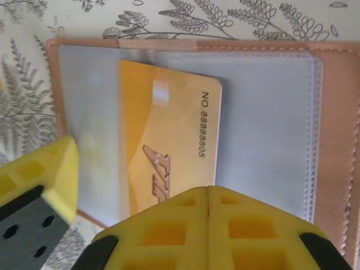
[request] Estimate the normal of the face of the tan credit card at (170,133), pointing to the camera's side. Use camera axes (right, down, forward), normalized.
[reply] [-0.59, 0.27, -0.76]
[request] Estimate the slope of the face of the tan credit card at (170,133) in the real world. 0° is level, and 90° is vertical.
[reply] 2°
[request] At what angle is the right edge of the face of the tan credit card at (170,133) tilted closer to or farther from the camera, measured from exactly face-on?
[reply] closer by 40°
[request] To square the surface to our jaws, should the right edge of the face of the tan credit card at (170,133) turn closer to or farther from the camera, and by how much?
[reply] turn it farther from the camera by 32°
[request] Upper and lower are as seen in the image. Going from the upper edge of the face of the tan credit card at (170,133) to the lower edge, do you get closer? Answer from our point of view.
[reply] nope
